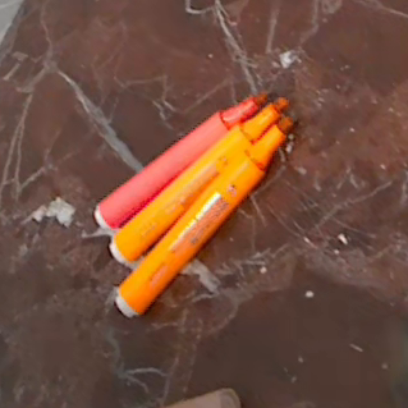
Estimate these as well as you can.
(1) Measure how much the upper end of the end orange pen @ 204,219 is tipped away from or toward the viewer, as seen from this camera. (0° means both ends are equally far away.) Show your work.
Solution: Ends: upper 283,131; lower 120,311
Axis, lower to upper (right, down, forward): x=0.69, y=-0.67, z=-0.26
Result: 16° toward
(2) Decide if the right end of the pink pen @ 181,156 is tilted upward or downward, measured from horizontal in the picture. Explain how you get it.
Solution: Ends: right 262,90; left 98,223
Result: Up
